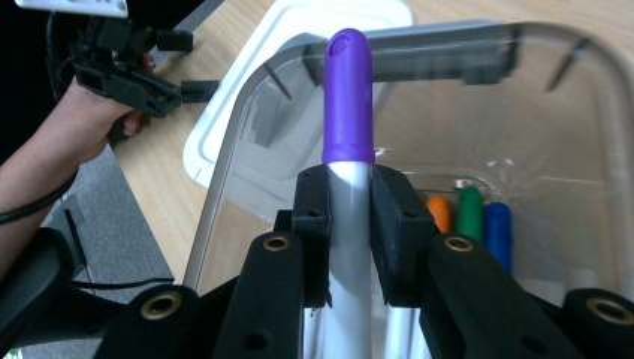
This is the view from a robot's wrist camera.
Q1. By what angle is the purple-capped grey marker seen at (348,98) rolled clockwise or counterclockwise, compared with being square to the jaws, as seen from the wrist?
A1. clockwise by 2 degrees

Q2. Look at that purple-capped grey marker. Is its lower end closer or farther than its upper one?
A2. closer

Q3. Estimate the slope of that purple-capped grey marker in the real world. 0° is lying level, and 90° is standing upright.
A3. 9 degrees

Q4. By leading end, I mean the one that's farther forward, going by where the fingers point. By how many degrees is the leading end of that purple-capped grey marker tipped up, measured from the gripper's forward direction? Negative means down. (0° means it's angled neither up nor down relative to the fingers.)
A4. 64

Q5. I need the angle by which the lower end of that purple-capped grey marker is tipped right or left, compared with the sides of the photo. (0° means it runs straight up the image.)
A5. left by 2 degrees

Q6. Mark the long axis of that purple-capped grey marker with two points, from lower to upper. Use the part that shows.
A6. (346,162) and (350,28)

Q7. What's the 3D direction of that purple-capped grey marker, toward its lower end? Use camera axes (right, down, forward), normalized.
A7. x=-0.04, y=0.99, z=-0.16

